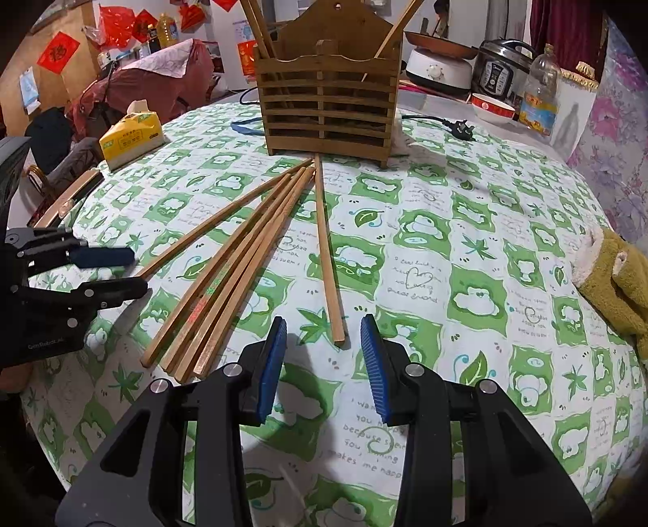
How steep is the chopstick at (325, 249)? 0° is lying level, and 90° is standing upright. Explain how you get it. Ends: lower (336, 344); upper (314, 153)
Axis, upper to lower (right, down, forward): [0.08, 0.77, -0.64]
Up: [-0.03, -0.63, -0.77]
Result: 0°
